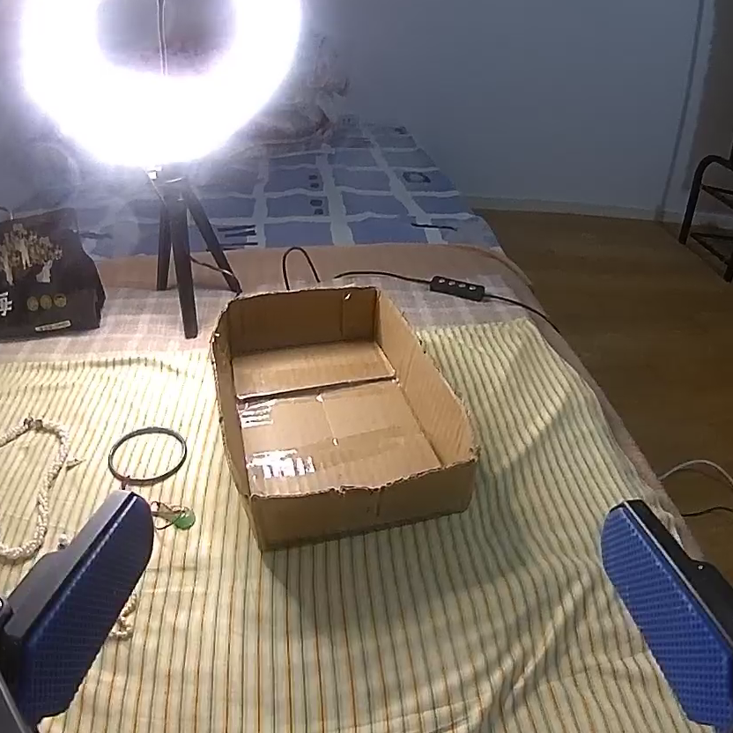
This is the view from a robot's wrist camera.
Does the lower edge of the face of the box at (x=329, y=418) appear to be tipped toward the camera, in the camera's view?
Yes.
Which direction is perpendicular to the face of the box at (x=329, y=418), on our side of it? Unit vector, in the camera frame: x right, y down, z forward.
x=0.03, y=-0.80, z=-0.59
